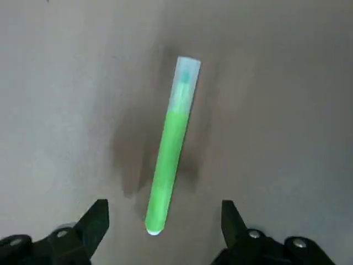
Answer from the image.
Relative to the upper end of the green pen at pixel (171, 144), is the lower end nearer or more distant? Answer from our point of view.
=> More distant.
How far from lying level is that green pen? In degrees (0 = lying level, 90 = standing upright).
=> 3 degrees.
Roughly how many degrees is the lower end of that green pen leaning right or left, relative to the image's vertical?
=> Left by 12 degrees.
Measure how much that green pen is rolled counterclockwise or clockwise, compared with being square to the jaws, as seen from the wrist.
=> Clockwise by 12 degrees.
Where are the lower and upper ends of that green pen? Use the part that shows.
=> (153, 235) and (189, 57)
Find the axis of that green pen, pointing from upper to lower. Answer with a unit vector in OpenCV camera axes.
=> x=-0.20, y=0.96, z=0.18
